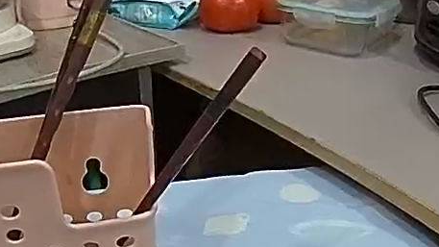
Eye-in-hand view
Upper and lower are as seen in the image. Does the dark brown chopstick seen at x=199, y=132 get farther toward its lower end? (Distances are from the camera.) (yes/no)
Yes
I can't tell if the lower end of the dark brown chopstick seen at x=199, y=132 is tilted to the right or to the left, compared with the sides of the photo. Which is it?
To the left
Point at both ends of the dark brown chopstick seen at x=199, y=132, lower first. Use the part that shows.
x=137, y=216 and x=261, y=50
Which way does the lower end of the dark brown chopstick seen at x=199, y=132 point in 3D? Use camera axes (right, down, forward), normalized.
x=-0.51, y=0.67, z=0.54
